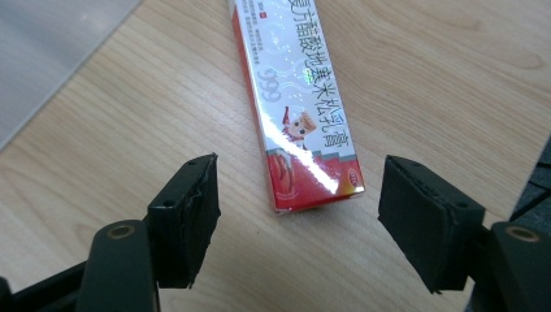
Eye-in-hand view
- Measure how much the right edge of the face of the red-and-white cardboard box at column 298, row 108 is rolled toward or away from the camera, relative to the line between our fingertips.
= 0°
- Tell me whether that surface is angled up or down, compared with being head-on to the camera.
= up
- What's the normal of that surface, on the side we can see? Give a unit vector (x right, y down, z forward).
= x=0.01, y=-0.21, z=-0.98
